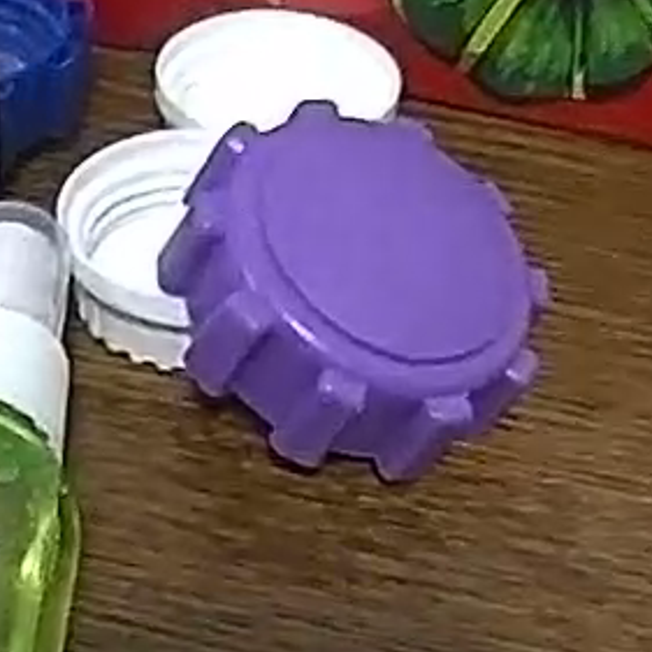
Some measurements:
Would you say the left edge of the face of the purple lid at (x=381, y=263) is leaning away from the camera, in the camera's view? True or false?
false

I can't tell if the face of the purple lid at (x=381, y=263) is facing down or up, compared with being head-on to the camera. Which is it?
up

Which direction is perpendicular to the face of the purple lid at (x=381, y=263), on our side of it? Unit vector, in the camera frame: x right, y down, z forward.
x=0.38, y=-0.50, z=-0.78

